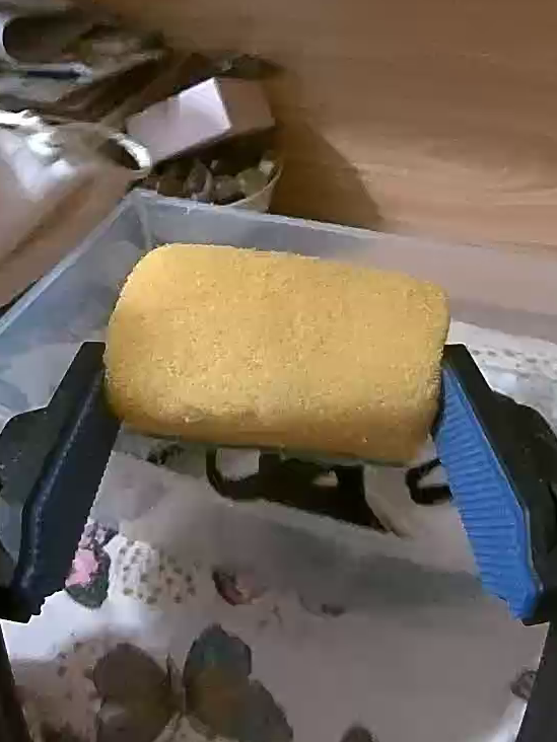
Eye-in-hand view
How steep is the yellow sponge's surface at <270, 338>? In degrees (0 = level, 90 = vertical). 27°.
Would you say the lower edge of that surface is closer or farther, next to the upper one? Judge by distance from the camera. Closer.
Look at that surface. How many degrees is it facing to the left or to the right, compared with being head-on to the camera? 5° to the right.
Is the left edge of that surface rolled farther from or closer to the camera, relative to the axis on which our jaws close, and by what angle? 5° closer to the camera.
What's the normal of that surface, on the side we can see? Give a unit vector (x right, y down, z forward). x=0.10, y=-0.30, z=-0.95
